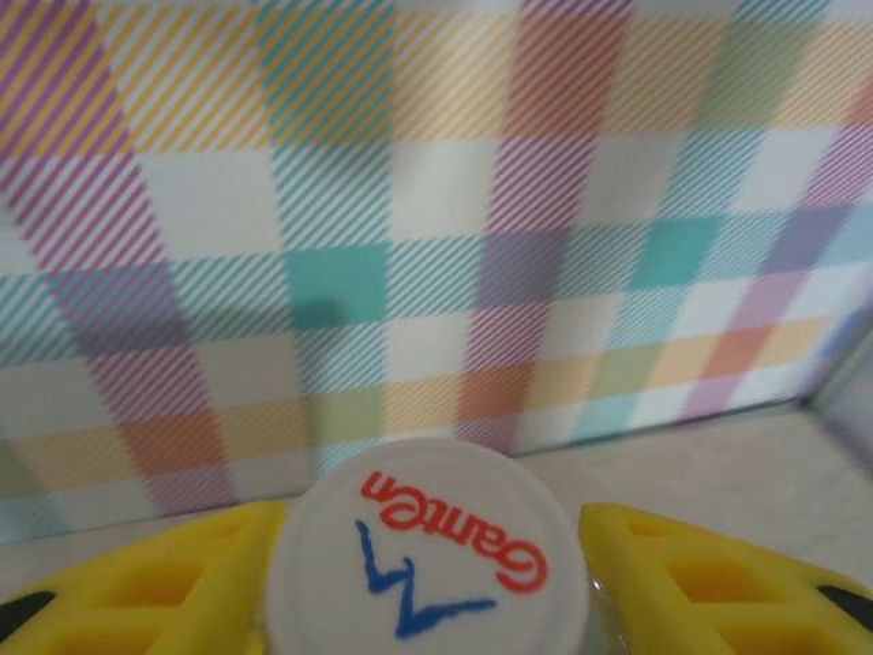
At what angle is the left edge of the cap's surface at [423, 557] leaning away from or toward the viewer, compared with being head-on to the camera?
0°
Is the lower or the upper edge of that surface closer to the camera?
Lower
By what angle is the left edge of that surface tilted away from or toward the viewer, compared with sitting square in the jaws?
Toward by 1°
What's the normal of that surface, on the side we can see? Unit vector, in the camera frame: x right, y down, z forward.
x=0.01, y=-0.78, z=-0.62
